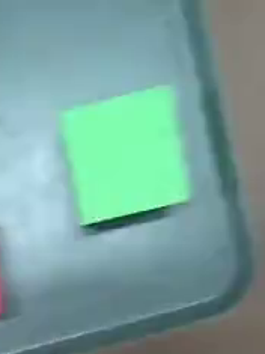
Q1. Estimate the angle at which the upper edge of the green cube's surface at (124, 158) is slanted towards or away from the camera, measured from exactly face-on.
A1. away from the camera by 7°

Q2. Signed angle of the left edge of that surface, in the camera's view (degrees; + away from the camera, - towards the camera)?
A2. -5

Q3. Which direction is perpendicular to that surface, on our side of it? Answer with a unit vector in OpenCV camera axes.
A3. [0.09, -0.09, -0.99]

